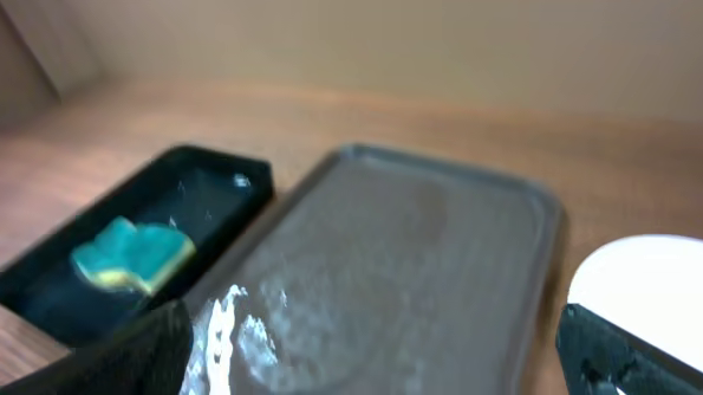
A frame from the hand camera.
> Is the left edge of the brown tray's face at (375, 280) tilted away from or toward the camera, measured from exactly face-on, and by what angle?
away by 7°
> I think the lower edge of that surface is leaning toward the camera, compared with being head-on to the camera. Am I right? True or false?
true
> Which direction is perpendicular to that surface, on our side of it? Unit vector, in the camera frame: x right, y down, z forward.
[-0.14, -0.74, -0.65]
